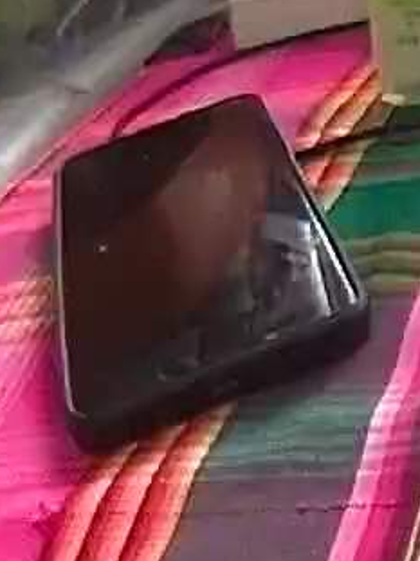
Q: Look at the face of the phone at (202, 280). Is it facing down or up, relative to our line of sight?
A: Up.
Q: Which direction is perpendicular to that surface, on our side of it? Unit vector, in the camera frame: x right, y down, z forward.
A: (-0.27, -0.83, -0.49)
